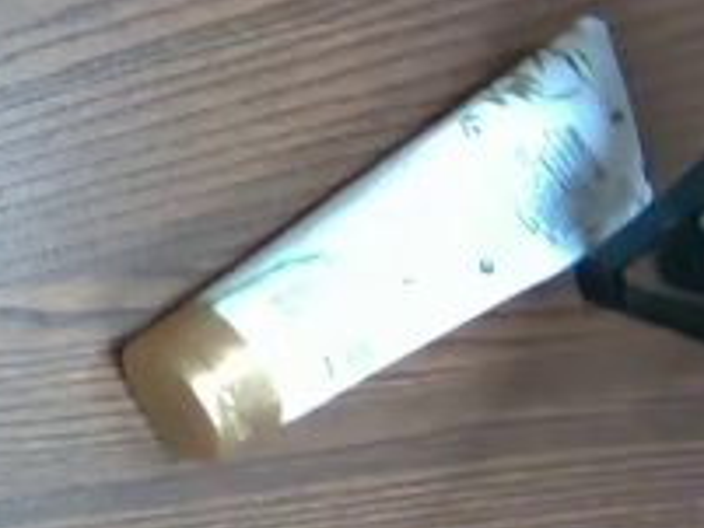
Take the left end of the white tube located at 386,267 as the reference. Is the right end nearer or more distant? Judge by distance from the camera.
more distant

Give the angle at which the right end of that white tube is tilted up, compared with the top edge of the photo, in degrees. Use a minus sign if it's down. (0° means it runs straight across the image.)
35

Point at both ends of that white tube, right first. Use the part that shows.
659,75 and 157,428

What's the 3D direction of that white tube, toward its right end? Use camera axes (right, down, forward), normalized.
x=0.65, y=-0.52, z=0.55

